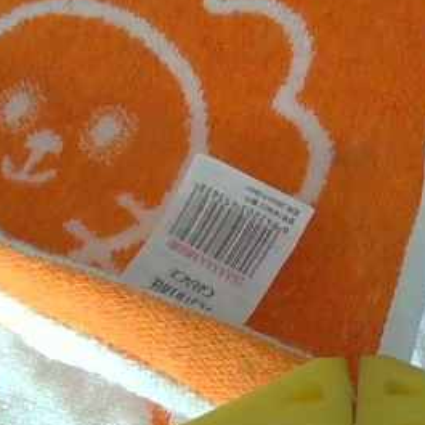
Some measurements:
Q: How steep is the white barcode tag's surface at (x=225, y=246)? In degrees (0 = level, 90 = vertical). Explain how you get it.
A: Normal (right, down, forward): [-0.36, -0.13, -0.92]
Up: [-0.40, -0.11, -0.91]
Result: 3 deg
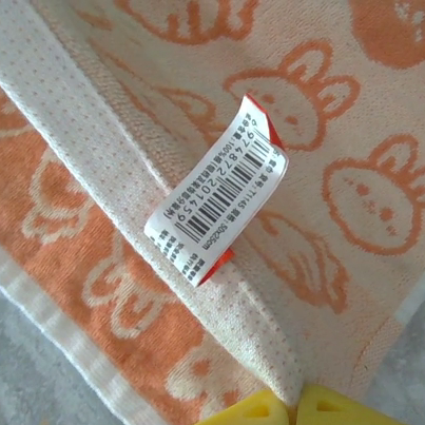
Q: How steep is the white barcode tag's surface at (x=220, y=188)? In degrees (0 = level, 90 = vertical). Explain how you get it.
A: Normal (right, down, forward): [-0.03, -0.27, -0.96]
Up: [-0.17, -0.20, -0.96]
Result: 9 deg
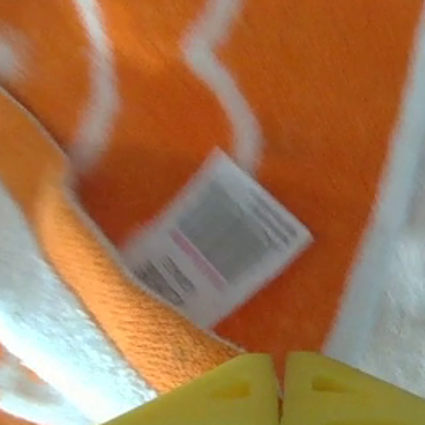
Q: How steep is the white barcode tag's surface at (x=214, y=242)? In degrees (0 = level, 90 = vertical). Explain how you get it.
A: Normal (right, down, forward): [-0.31, 0.04, -0.95]
Up: [-0.33, 0.05, -0.94]
Result: 2 deg
